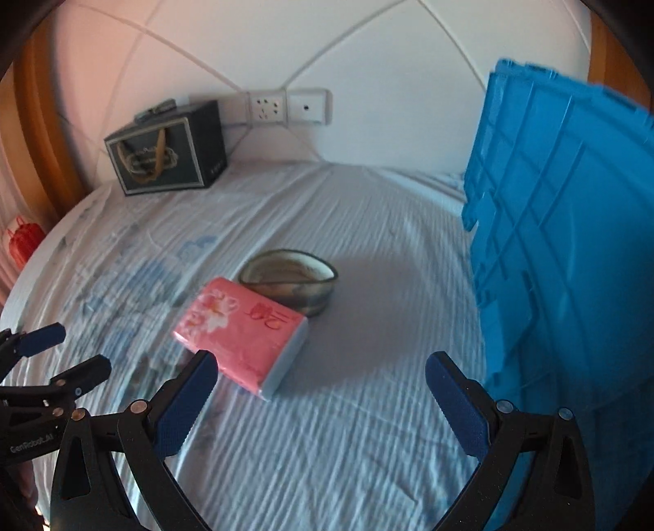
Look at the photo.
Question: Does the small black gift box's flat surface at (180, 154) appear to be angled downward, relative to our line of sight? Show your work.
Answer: Normal (right, down, forward): [0.01, 0.75, -0.67]
Result: Yes

